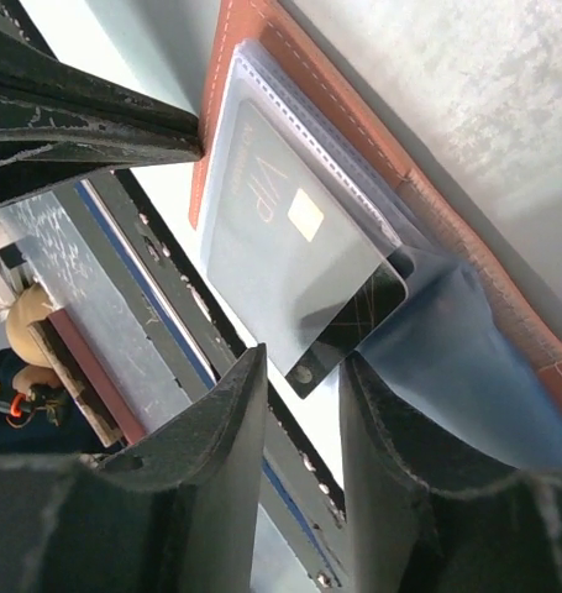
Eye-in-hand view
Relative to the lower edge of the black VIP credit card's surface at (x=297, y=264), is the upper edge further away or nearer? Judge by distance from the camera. nearer
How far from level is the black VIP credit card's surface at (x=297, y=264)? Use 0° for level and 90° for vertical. 5 deg
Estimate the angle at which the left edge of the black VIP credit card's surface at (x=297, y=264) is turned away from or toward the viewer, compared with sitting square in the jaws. away from the viewer by 50 deg
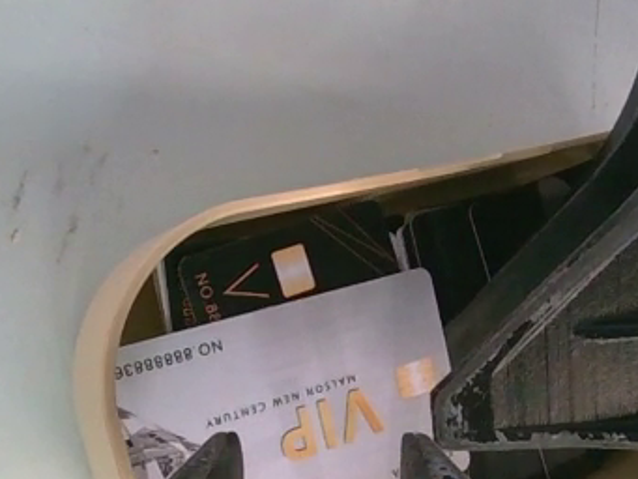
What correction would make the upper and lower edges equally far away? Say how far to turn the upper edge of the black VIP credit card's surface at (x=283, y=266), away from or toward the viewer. turn it toward the viewer by 1 deg
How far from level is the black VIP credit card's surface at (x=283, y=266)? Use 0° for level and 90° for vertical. 6 deg
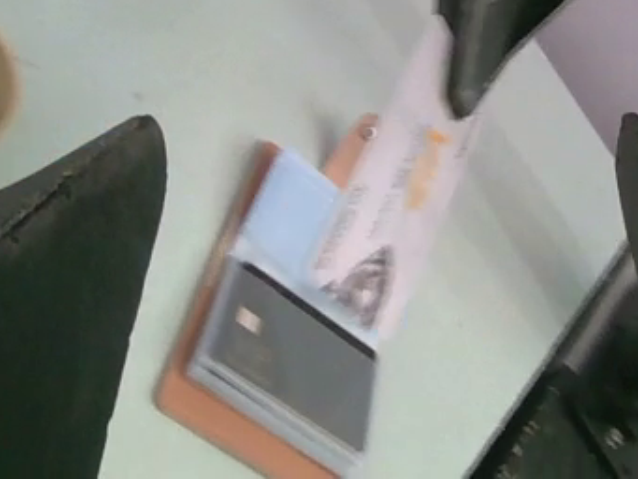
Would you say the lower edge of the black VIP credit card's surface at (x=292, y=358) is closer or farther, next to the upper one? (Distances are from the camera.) closer
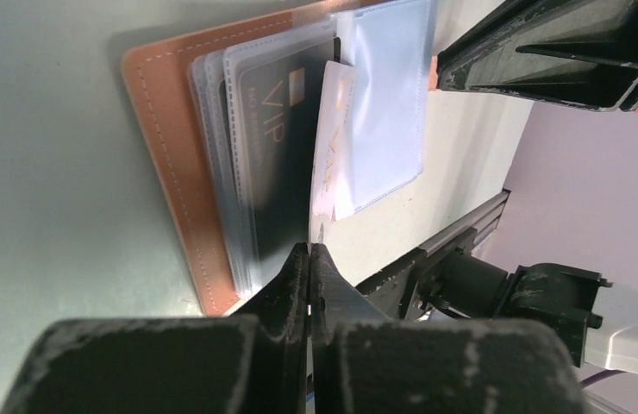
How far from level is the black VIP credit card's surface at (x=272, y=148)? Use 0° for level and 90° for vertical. 1 deg
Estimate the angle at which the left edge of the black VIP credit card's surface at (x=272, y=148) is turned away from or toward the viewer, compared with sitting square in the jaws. toward the viewer by 49 deg
